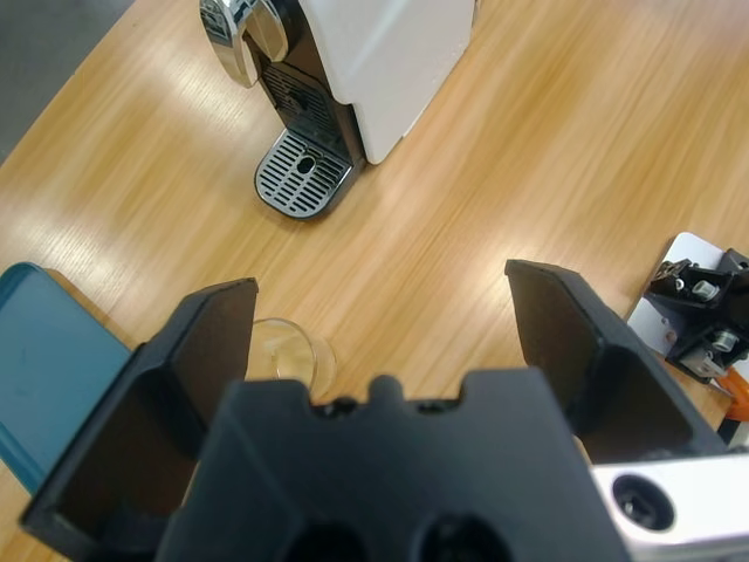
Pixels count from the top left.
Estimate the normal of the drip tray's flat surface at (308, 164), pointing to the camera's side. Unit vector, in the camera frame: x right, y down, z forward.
(-0.13, -0.20, -0.97)
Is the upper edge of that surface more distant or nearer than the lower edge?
More distant.
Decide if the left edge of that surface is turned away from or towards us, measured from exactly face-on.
Away from us.
